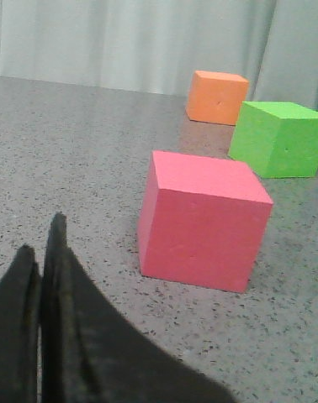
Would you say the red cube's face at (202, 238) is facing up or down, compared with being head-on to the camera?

Down.

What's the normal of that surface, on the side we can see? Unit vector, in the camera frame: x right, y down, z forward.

[0.07, 0.42, -0.90]

